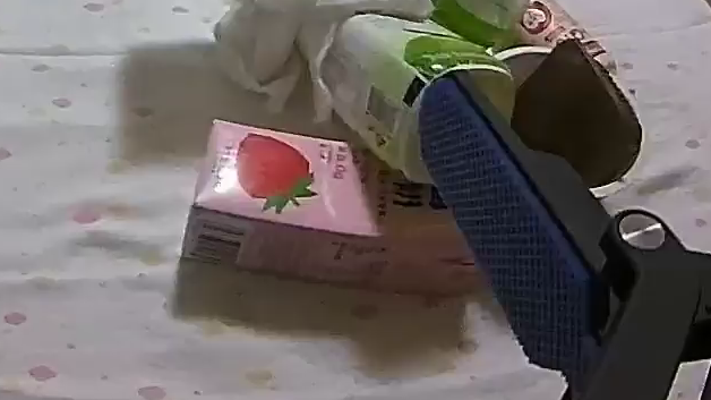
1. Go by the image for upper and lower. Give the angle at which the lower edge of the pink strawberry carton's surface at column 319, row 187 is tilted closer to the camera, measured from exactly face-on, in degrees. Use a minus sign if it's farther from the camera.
35
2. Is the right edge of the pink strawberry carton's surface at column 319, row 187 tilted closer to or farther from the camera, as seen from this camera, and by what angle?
16° farther from the camera
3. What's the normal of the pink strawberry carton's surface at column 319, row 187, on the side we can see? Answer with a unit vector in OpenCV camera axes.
x=0.26, y=-0.54, z=-0.80
